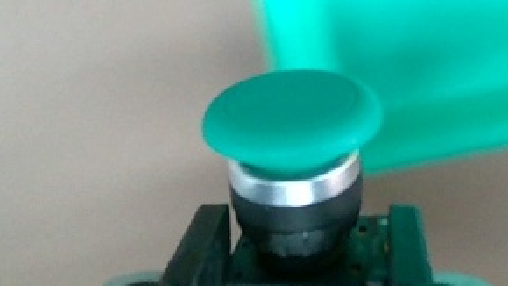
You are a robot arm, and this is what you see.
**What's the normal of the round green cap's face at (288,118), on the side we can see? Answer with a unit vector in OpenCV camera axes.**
x=-0.16, y=-0.84, z=-0.52

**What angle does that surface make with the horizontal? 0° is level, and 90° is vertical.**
73°

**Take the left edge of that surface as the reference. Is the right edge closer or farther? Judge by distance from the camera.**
closer

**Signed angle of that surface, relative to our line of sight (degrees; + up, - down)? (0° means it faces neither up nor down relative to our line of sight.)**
60

